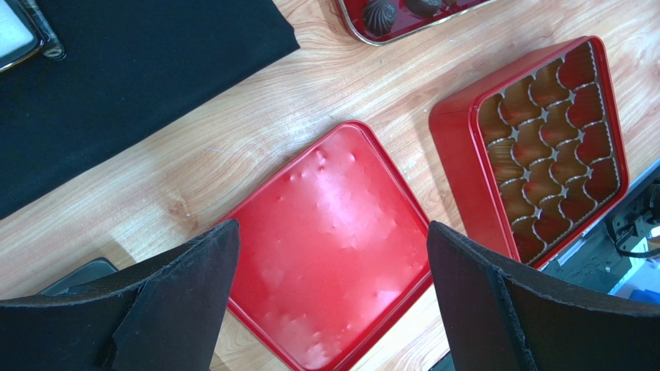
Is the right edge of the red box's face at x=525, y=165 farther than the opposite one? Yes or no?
Yes
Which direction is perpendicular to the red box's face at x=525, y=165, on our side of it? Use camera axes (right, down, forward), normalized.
x=0.30, y=0.08, z=-0.95
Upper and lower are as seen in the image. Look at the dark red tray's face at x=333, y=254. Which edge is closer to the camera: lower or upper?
The upper edge
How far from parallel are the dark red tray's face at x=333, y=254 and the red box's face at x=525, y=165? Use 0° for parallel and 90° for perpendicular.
5°
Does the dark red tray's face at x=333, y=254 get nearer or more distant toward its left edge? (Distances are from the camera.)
Nearer
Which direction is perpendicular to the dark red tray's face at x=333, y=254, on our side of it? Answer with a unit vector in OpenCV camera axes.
x=0.37, y=0.11, z=-0.92
